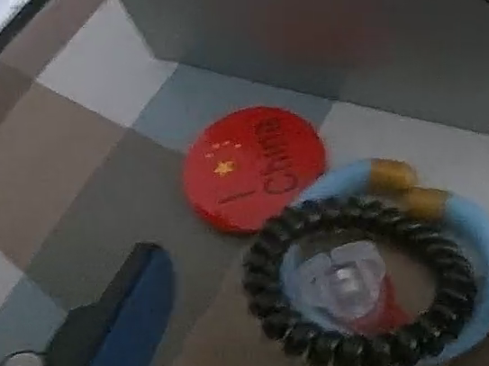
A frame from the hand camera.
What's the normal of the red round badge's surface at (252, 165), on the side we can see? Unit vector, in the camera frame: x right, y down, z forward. [-0.26, -0.49, -0.83]
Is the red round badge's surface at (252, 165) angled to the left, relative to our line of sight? yes
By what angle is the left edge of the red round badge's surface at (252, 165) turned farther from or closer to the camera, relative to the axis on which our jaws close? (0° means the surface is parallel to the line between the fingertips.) 7° farther
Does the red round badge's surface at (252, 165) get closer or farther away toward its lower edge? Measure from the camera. closer
